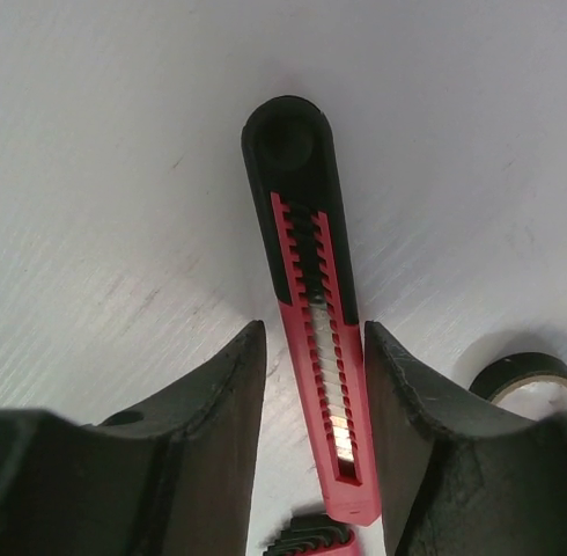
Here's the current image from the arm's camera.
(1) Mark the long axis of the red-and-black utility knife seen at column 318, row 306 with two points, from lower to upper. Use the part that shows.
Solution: column 355, row 526 and column 282, row 97
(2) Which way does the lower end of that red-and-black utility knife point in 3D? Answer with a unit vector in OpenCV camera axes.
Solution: (0.18, 0.91, 0.38)
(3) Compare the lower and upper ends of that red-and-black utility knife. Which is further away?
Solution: Lower
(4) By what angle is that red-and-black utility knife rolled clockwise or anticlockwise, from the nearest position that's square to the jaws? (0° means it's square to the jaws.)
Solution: 9 degrees anticlockwise
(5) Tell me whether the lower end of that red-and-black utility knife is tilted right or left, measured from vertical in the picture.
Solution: Right
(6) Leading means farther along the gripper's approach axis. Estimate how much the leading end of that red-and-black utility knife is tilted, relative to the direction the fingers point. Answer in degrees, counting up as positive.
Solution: 63
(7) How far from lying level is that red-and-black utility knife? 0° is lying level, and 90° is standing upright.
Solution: 2 degrees
